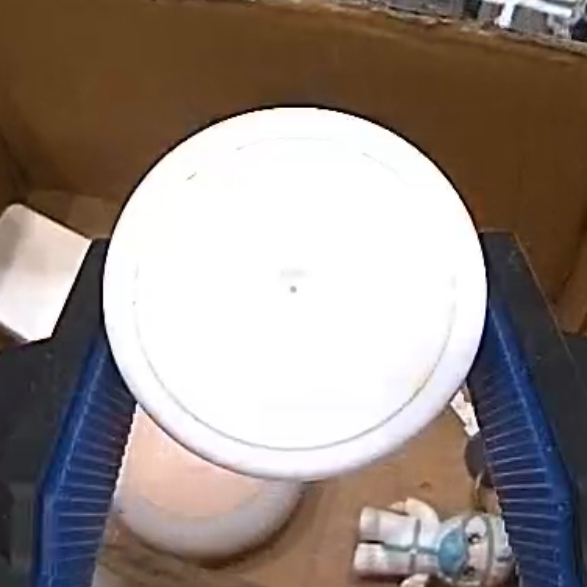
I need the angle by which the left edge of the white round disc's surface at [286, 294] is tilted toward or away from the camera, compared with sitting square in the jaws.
Away by 6°.
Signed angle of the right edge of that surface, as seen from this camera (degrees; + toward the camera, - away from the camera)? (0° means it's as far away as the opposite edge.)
6
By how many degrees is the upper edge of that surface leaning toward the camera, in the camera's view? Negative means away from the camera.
-11
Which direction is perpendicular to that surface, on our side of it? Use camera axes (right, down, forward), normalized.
[-0.10, -0.18, -0.98]
